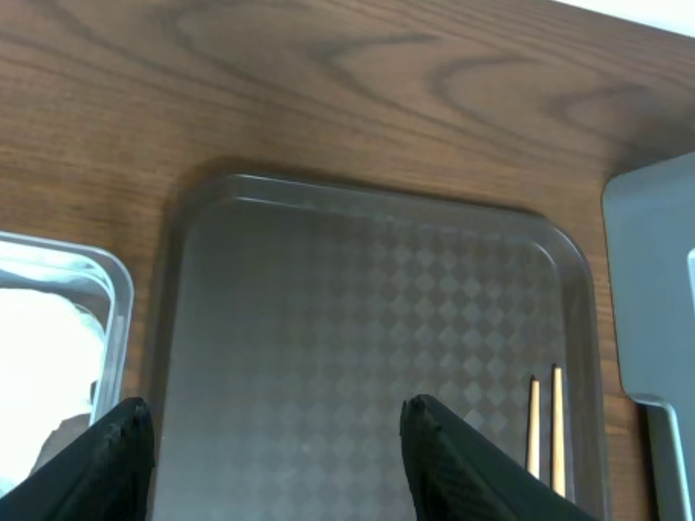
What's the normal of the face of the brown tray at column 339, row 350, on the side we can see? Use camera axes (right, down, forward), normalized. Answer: [0.34, -0.20, -0.92]
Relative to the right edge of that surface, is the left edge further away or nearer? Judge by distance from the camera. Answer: nearer
